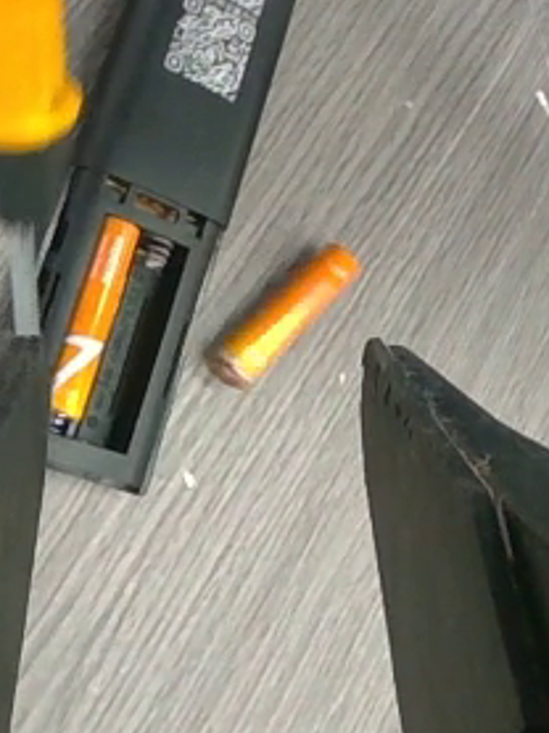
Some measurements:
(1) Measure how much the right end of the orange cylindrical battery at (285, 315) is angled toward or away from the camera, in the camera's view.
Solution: 25 deg away
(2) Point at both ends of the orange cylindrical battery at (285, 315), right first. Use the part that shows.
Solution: (350, 252) and (220, 378)
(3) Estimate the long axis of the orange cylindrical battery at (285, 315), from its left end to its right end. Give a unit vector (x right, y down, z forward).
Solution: [0.66, -0.65, 0.39]
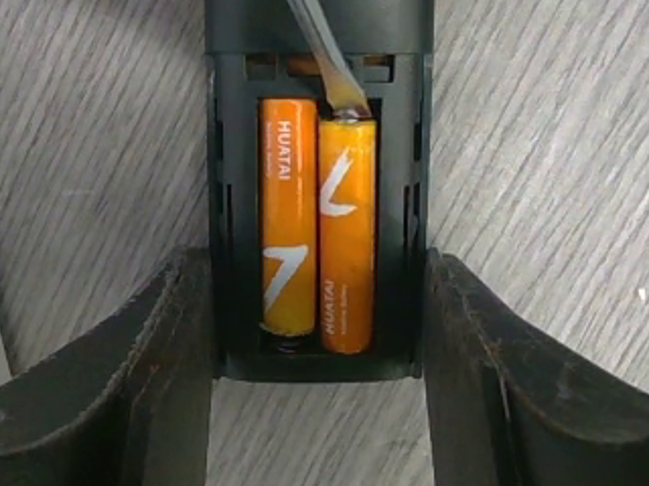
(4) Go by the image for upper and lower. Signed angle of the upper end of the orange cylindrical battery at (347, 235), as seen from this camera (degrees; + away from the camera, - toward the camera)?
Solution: -13
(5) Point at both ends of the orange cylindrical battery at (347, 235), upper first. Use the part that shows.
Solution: (350, 120) and (344, 353)
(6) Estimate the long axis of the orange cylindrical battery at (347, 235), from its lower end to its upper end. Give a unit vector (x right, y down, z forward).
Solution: [0.02, -0.97, -0.23]
